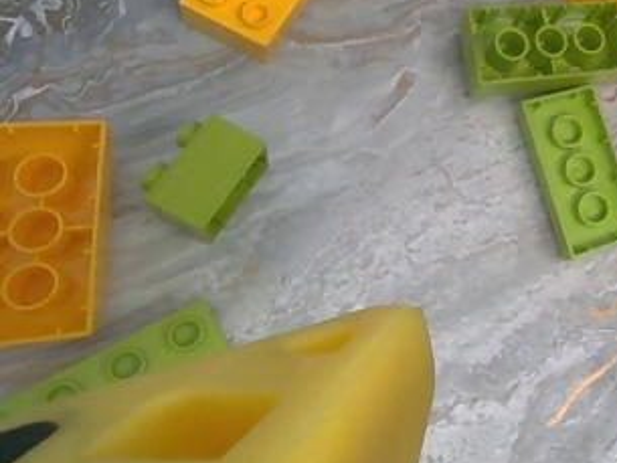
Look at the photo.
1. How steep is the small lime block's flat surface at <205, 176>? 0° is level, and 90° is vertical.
3 degrees
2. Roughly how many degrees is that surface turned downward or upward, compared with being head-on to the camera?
10 degrees upward
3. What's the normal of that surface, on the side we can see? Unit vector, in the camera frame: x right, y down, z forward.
[0.04, -0.11, -0.99]
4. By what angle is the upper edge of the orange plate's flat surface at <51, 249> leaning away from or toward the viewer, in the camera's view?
8 degrees away from the viewer
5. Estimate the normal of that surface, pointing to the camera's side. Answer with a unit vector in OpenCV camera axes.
[0.04, -0.14, -0.99]
